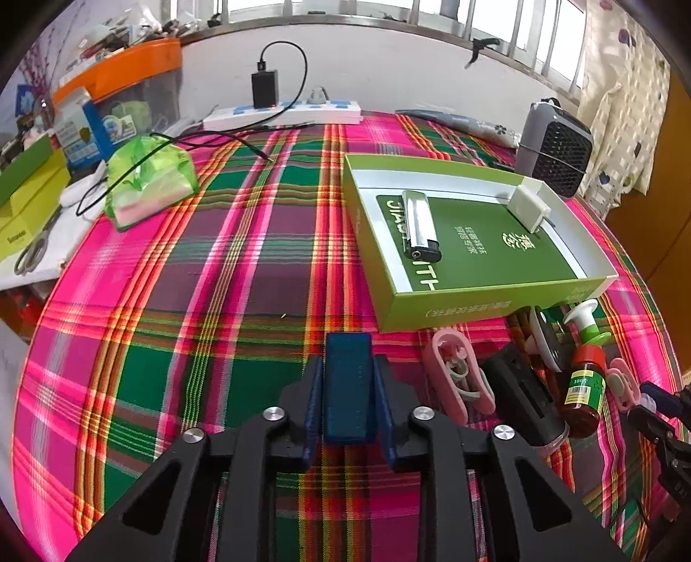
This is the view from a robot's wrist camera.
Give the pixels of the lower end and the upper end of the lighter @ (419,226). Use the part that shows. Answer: (424,264) and (413,189)
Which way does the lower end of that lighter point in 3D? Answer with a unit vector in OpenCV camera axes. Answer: x=-0.10, y=0.78, z=-0.62
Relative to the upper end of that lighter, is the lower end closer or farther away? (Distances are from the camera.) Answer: Closer
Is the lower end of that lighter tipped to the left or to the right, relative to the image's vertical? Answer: To the right
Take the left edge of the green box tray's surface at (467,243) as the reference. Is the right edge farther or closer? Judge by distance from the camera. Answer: Farther
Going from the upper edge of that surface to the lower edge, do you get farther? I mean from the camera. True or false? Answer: False
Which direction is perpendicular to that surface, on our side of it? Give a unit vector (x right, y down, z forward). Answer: x=0.07, y=-0.62, z=-0.78
